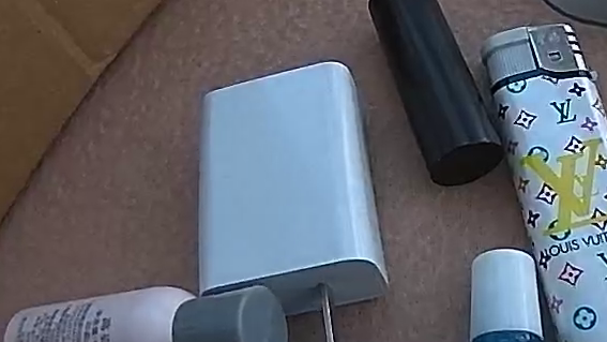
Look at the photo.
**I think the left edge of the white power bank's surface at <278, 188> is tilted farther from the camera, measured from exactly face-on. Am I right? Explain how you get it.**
Normal (right, down, forward): (-0.28, -0.47, -0.84)
Result: Yep.

